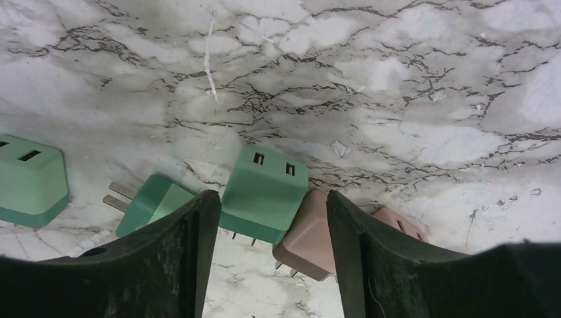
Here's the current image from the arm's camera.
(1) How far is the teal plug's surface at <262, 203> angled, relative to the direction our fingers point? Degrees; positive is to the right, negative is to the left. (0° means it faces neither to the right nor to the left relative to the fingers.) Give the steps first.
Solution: Normal (right, down, forward): [0.03, 0.35, -0.94]
Fingers: [0.00, -0.76, 0.65]
Result: 3
